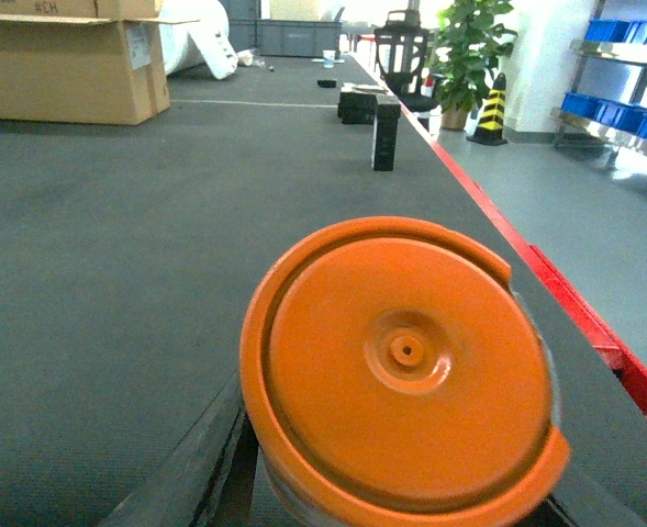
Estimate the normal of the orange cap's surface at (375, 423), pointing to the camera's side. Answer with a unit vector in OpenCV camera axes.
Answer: [0.03, -0.16, -0.99]
